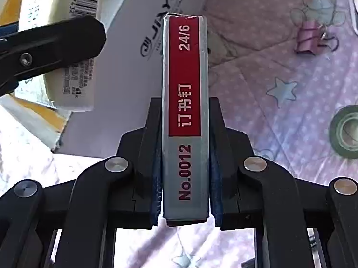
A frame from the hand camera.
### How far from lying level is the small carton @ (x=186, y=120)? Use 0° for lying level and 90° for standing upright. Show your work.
Ends: upper (x=187, y=14); lower (x=184, y=225)
Axis, lower to upper (right, down, forward): [0.02, -1.00, 0.02]
Up: [-0.36, -0.10, -0.93]
Result: 4°

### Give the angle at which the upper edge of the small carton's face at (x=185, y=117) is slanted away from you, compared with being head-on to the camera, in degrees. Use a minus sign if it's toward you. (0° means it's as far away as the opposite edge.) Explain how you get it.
Normal (right, down, forward): [0.03, -0.03, -1.00]
Result: 5

